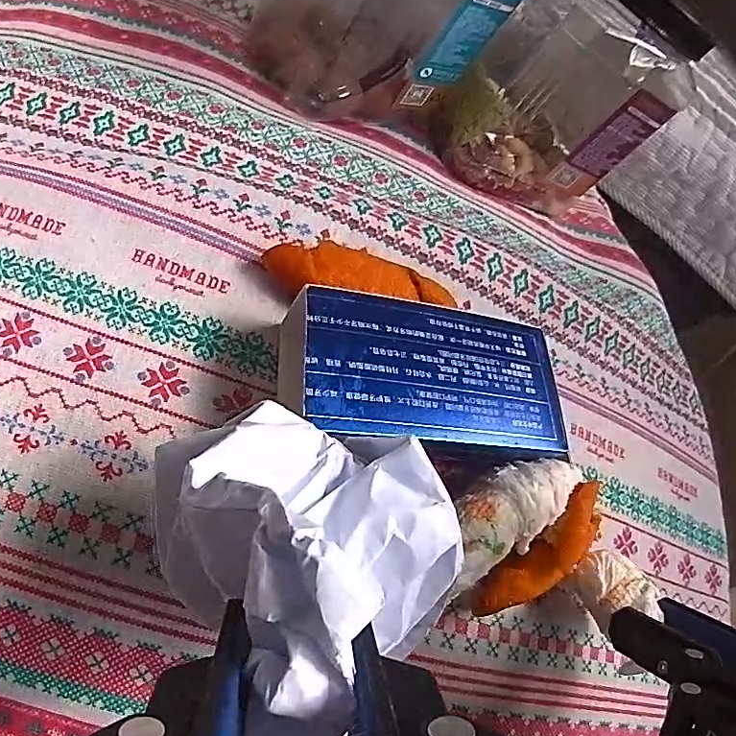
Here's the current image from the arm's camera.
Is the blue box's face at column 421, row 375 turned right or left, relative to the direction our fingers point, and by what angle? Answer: 21° right
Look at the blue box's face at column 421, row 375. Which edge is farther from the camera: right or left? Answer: the right edge
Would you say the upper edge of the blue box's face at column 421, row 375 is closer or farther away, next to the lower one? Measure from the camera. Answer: farther away
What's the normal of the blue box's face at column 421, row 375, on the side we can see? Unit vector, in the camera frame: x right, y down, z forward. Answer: [0.43, -0.46, -0.78]
